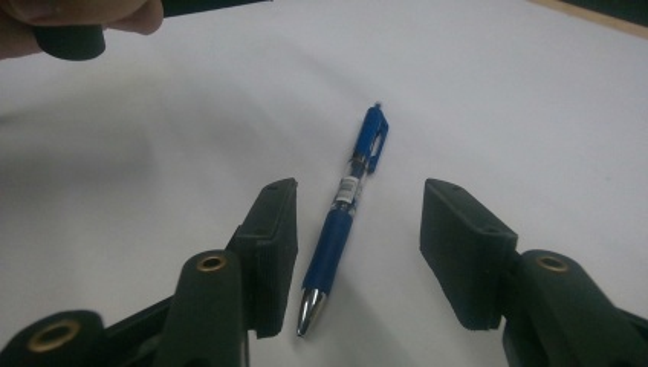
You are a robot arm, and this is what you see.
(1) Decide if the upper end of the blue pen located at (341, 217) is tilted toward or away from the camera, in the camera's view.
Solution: away from the camera
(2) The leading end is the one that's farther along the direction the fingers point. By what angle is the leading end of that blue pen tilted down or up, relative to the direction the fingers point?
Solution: up by 29 deg
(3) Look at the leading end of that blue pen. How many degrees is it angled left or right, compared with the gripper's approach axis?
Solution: right by 20 deg
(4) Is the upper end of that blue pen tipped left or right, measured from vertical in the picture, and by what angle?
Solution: right by 20 deg
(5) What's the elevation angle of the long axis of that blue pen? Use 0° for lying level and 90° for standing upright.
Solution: 1 deg
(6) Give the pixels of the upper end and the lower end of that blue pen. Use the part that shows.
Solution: (382, 105) and (298, 335)
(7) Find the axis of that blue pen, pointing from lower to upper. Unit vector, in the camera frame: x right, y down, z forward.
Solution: x=0.31, y=-0.68, z=0.67
